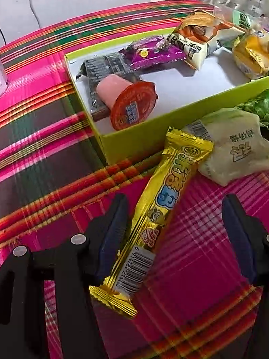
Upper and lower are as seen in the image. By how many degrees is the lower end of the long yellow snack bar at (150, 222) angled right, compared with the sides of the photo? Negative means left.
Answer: -24
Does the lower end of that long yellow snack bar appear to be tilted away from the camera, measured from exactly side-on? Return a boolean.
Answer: False
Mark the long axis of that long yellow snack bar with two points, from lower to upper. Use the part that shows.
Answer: (110, 309) and (190, 133)
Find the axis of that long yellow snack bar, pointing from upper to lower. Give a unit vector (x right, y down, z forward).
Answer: x=-0.44, y=0.84, z=-0.32
